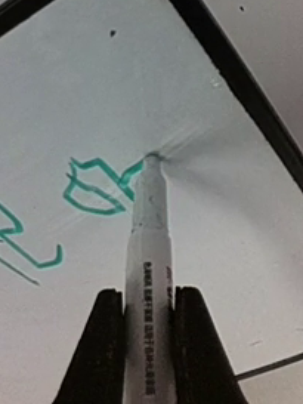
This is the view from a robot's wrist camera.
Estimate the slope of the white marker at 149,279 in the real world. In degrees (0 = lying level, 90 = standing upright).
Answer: 30 degrees
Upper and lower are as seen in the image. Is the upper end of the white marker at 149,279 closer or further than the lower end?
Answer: further
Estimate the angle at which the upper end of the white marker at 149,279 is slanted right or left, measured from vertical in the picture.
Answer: 1 degree right
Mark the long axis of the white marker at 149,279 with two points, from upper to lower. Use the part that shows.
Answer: 151,154 and 146,403
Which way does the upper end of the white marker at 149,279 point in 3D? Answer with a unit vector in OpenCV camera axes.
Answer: x=0.01, y=-0.54, z=0.84
